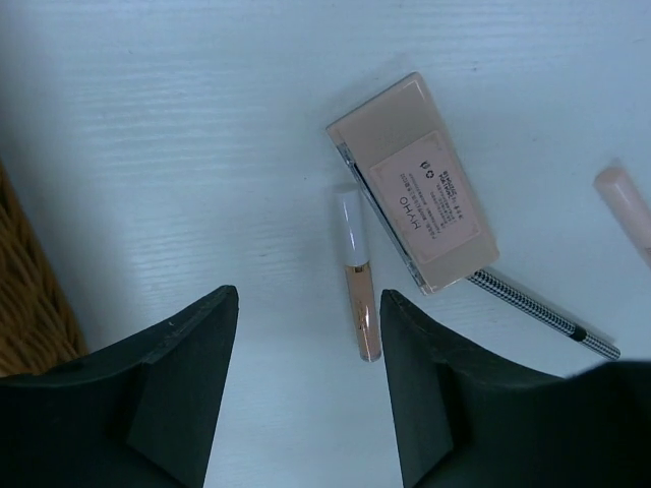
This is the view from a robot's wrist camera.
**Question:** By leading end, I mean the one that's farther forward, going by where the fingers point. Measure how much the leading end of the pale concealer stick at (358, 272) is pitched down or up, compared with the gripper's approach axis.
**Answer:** up by 62 degrees

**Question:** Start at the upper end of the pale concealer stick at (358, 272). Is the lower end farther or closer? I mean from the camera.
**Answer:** farther

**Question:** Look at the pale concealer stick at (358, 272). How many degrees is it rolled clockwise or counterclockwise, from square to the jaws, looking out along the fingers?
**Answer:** counterclockwise by 10 degrees

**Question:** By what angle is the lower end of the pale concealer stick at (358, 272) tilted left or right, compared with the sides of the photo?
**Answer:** right by 8 degrees

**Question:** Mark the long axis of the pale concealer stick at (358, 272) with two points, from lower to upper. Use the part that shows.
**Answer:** (370, 361) and (347, 185)

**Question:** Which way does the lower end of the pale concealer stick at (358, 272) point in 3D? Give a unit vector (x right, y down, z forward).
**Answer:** (0.15, 0.92, 0.37)

